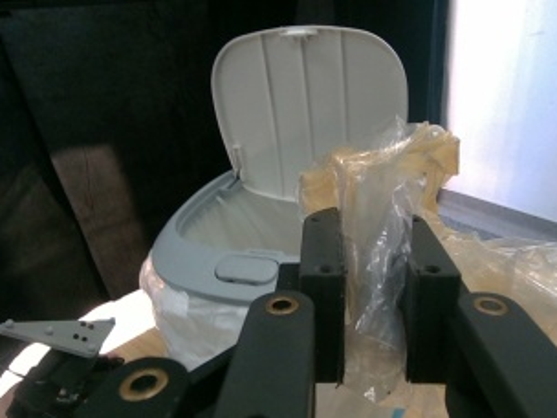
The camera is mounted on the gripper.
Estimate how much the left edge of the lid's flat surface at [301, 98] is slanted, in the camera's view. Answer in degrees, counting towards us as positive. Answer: -19
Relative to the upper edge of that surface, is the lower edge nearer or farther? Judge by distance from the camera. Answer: farther
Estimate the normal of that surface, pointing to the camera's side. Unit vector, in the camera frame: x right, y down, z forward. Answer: x=-0.35, y=0.50, z=-0.79
